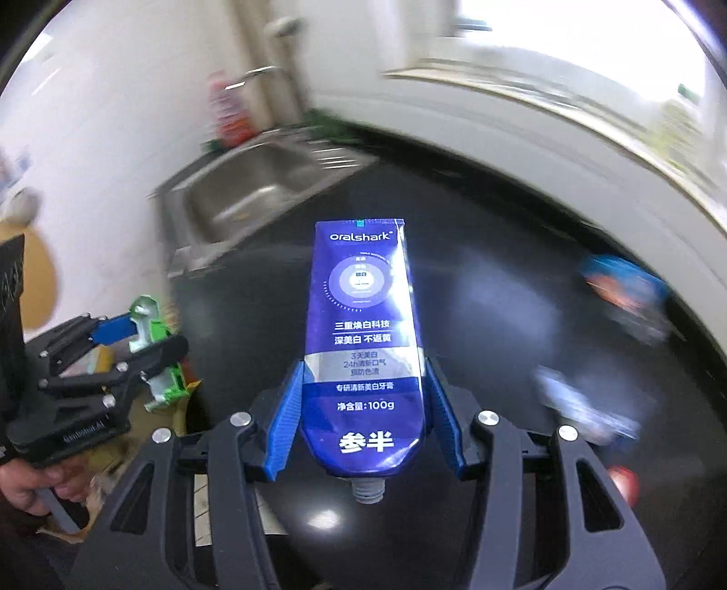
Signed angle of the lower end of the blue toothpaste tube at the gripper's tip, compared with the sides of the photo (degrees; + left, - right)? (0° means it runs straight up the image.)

-4

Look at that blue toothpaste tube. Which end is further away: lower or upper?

The upper end.

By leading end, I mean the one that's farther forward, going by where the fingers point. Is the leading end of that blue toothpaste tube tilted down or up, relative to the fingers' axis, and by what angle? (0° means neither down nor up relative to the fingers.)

Up by 40 degrees.

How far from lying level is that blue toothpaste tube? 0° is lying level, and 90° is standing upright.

0 degrees.

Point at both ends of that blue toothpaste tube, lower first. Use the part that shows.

[371, 503] and [352, 220]

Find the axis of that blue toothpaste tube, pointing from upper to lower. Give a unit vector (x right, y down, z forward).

[0.06, 0.81, -0.58]

